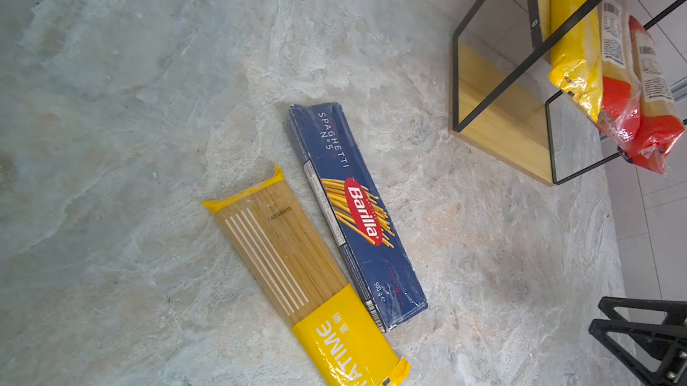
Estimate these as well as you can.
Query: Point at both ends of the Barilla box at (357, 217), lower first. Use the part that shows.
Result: (402, 322) and (306, 99)
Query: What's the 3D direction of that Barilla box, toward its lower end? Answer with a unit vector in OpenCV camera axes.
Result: [0.40, 0.89, -0.22]
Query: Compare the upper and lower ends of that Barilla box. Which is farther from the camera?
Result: The upper end
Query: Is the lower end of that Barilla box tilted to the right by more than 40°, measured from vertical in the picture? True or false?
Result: False
